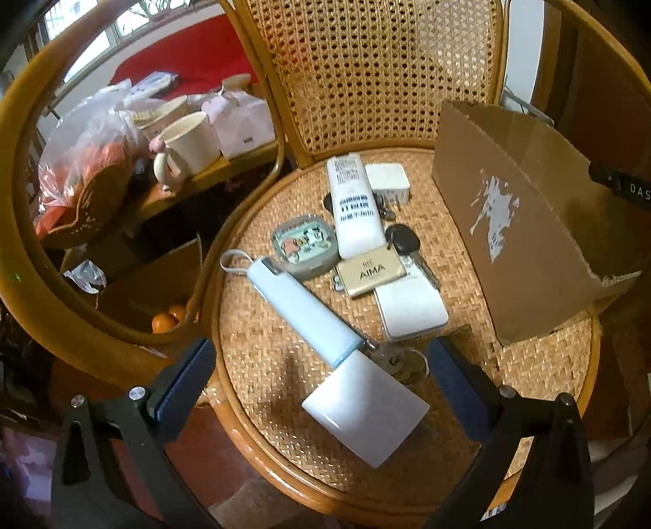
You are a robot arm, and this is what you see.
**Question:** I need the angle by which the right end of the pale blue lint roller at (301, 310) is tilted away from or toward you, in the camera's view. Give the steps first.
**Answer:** Ends: right (352, 356); left (253, 261)
Axis, left to right (right, down, forward): (0.69, 0.53, -0.49)
Result: 29° toward me

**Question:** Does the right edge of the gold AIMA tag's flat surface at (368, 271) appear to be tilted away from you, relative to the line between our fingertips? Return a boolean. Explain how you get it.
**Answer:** Normal (right, down, forward): (-0.26, -0.34, -0.91)
Line between the fingertips: (1.00, 0.01, 0.03)
Result: False

